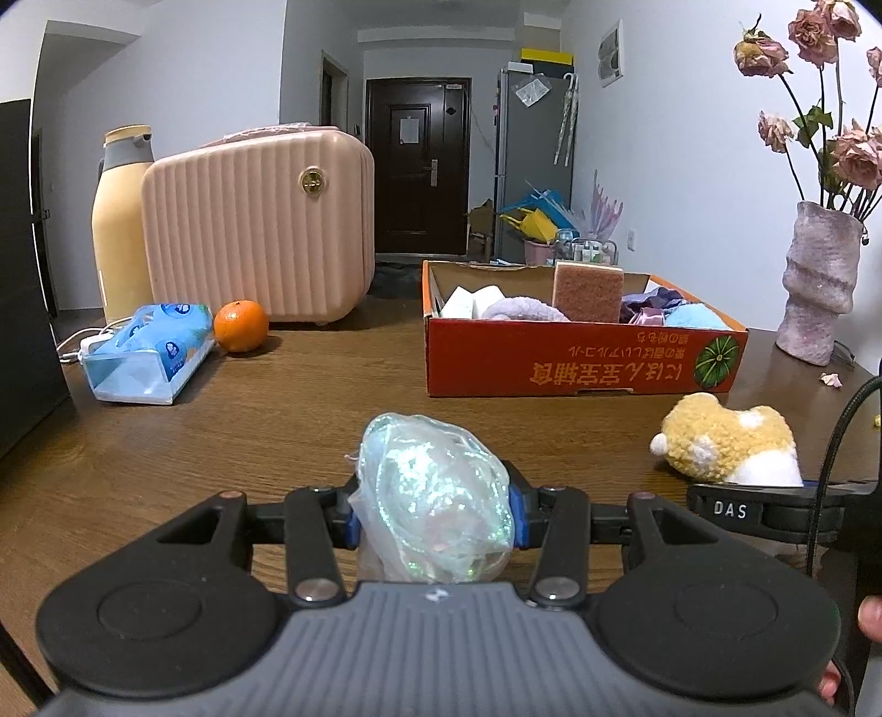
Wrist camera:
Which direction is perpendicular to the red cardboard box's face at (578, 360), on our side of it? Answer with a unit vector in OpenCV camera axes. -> (0.04, 0.47, -0.88)
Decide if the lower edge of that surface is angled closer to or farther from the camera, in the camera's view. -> Farther from the camera.
